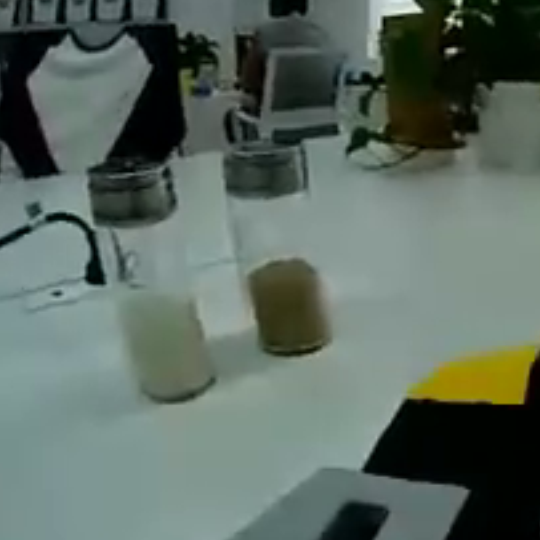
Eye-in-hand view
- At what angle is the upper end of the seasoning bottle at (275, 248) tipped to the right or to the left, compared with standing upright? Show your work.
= Ends: upper (263, 143); lower (297, 352)
Axis, lower to upper (right, down, forward): (-0.15, -0.92, -0.36)
Up: (-0.16, -0.93, -0.33)
Result: right by 1°
